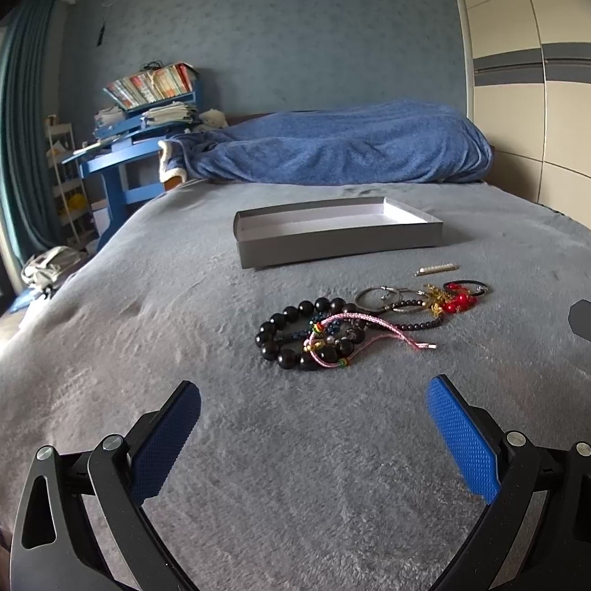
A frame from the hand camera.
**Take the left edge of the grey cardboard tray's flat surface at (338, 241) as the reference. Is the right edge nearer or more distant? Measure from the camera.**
more distant

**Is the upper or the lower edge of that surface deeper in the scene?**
lower

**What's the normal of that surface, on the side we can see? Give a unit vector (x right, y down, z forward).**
x=0.20, y=0.51, z=-0.84

